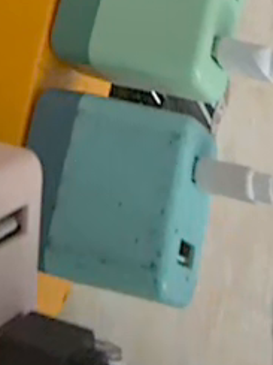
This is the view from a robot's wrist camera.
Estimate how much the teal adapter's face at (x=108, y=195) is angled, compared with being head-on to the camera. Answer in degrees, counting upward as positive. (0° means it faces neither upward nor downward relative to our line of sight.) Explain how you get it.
Normal (right, down, forward): [-0.33, -0.14, -0.93]
Result: 8
